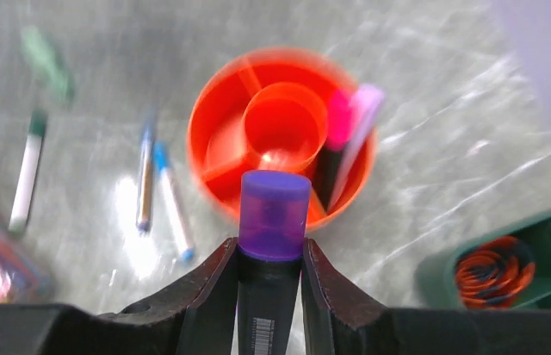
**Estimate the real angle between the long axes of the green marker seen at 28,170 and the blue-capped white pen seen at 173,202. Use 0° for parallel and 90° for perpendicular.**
20°.

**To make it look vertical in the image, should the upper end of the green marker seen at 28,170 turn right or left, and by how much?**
Turn it left by 12°.

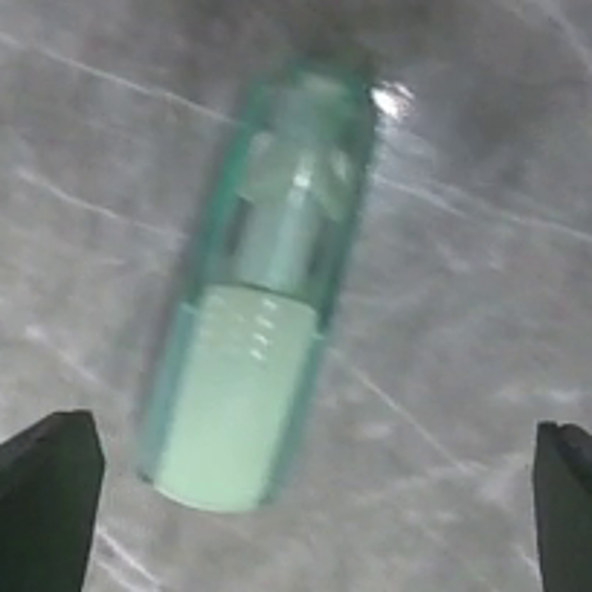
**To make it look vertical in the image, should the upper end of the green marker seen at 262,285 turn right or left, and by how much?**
Turn it left by 15°.

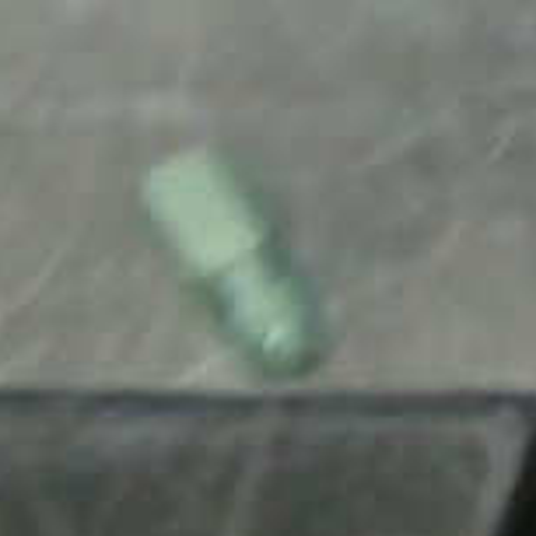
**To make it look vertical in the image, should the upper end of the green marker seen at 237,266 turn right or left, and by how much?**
Turn it right by 35°.

